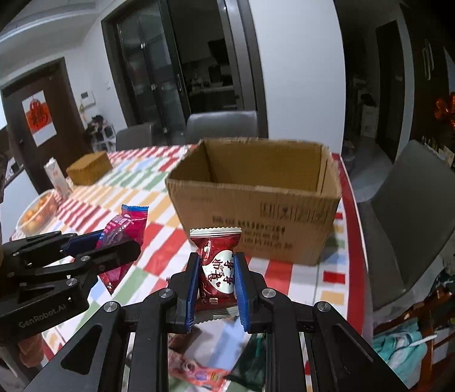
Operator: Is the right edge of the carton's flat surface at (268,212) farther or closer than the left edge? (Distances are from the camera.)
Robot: Closer.
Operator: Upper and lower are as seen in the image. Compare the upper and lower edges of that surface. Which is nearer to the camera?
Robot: Upper.
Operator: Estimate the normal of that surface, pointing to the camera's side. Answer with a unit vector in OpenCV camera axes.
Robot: (-0.32, 0.63, -0.71)
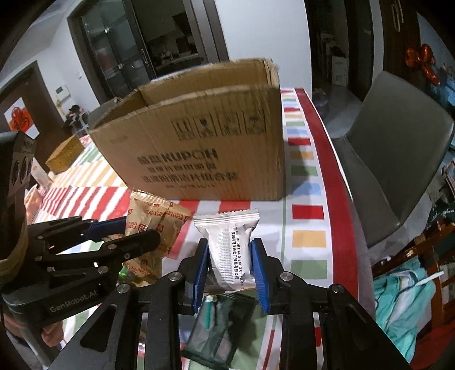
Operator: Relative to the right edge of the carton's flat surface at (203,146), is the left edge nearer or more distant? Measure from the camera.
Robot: More distant.
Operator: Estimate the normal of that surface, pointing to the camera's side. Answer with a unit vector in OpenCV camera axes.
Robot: (-0.16, 0.78, -0.61)
